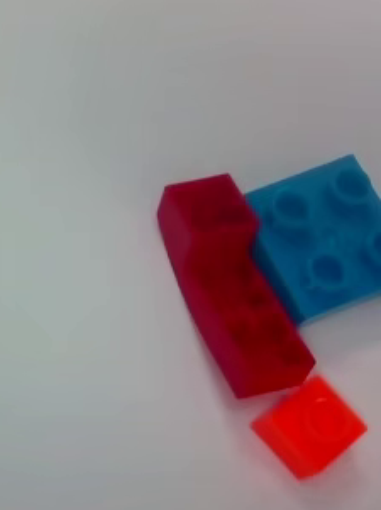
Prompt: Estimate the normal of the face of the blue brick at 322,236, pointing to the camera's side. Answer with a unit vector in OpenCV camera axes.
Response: [0.38, -0.35, -0.86]

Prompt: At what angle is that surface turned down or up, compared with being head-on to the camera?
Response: Up by 24°

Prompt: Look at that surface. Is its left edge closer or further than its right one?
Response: Closer

